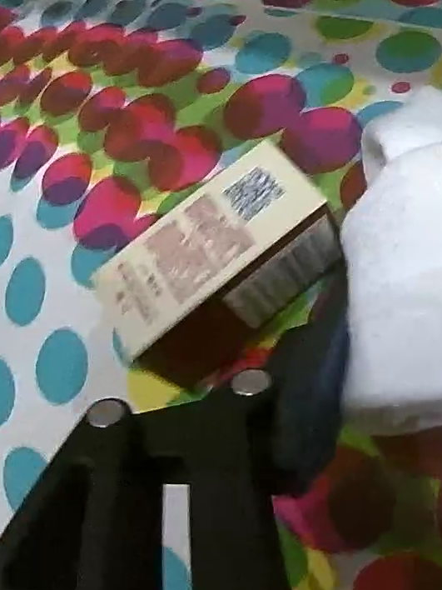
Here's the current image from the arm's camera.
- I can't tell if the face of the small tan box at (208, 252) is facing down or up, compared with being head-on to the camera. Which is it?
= Up.
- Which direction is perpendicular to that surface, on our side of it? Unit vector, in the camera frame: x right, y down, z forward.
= (-0.40, -0.39, -0.83)
